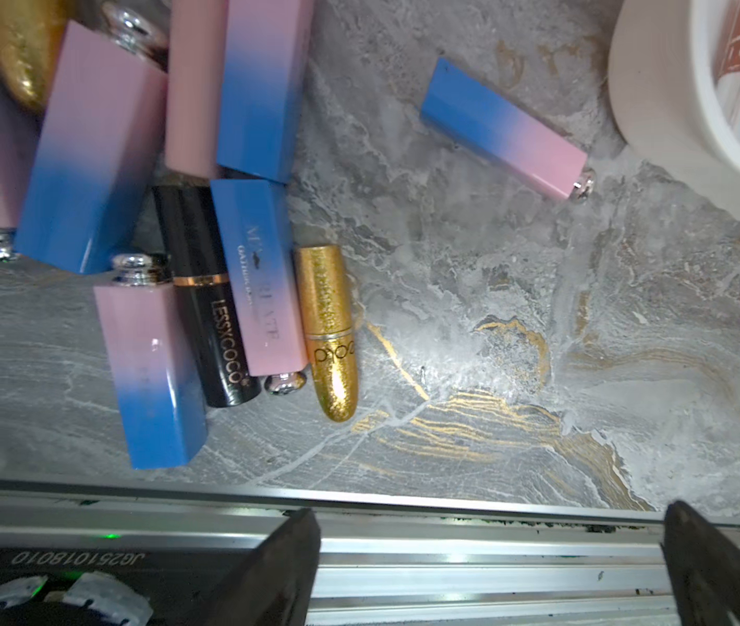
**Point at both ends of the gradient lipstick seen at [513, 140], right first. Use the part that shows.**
[591, 190] and [428, 85]

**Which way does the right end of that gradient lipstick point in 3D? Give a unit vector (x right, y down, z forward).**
[0.94, 0.35, 0.03]

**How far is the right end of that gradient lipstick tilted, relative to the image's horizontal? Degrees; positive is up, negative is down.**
-33

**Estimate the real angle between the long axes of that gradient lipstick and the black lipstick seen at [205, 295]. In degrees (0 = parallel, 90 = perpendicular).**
62 degrees

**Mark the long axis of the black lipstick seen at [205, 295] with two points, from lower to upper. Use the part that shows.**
[233, 406] and [174, 172]

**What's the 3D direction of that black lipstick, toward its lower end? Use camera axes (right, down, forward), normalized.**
[0.12, 0.97, 0.23]

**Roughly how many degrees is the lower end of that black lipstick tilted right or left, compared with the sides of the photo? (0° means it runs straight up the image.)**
14 degrees right

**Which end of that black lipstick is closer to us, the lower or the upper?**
The upper end

